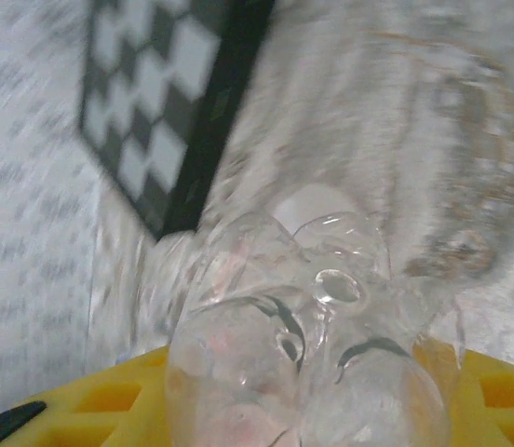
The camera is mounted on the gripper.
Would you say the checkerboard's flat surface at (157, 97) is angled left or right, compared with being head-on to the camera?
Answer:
Left.
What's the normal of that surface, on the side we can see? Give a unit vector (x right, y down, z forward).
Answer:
(-0.72, 0.18, -0.67)
